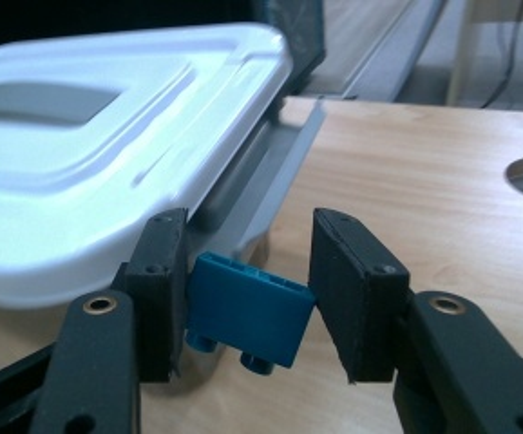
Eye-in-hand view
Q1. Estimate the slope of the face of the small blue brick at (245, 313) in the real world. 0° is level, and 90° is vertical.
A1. 52 deg

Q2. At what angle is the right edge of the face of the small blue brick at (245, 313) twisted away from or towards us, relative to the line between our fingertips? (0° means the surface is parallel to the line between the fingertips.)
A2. 8 deg towards

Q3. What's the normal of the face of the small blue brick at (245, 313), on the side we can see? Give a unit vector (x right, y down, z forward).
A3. (-0.02, 0.07, -1.00)

